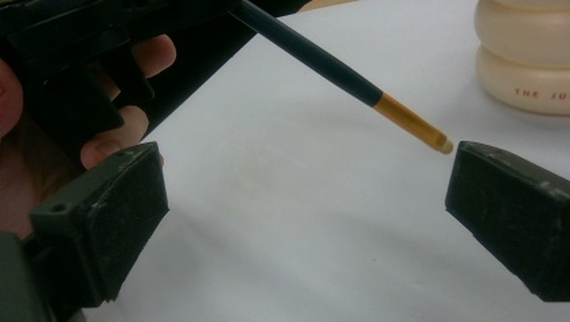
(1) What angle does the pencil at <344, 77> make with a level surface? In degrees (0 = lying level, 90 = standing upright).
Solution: 54 deg
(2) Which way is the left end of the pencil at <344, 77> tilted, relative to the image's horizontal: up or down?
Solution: up
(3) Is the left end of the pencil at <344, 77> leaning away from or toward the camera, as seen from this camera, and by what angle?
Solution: 15 deg toward the camera
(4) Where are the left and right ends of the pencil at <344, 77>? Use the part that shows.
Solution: <236, 6> and <453, 150>
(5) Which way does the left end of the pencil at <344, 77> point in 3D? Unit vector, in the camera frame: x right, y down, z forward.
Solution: x=-0.85, y=-0.48, z=-0.20
